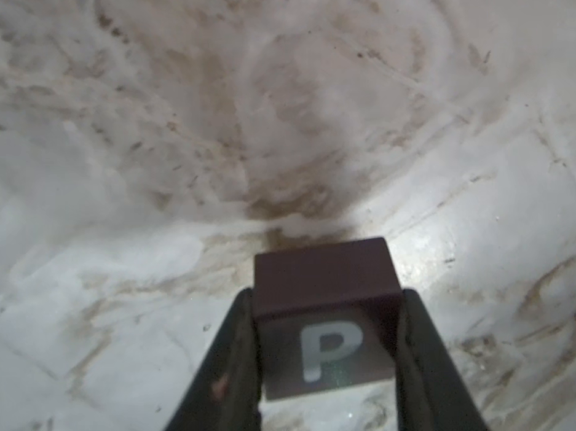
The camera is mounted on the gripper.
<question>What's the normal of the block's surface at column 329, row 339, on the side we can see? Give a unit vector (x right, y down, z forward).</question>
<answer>x=0.04, y=0.63, z=-0.77</answer>
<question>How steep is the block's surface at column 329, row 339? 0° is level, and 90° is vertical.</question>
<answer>11 deg</answer>
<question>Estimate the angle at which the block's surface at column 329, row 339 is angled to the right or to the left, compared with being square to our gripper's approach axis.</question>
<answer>7 deg right</answer>
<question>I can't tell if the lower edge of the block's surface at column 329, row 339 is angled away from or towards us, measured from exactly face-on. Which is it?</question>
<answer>away</answer>
